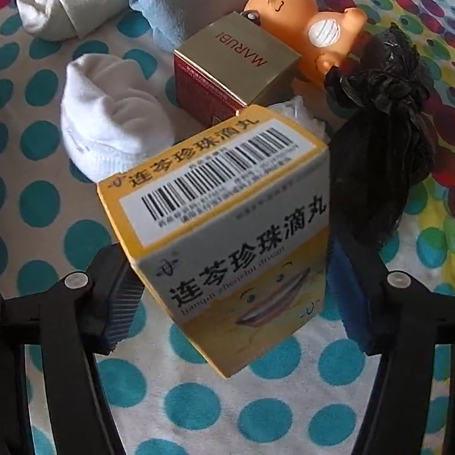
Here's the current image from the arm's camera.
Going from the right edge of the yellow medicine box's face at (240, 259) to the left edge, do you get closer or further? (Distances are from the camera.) closer
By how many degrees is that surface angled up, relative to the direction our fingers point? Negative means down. -10
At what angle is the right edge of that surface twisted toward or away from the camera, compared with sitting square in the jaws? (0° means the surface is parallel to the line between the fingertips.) away from the camera by 28°
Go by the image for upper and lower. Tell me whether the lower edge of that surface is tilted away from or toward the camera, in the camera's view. away from the camera
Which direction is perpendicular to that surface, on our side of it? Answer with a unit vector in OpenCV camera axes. (0.45, 0.59, -0.67)
